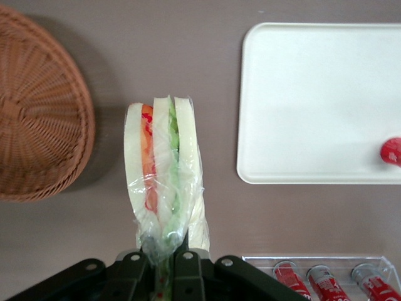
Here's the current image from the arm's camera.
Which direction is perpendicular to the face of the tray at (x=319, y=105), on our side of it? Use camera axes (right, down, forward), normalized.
[0.01, 0.31, -0.95]

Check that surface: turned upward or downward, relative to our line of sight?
Down

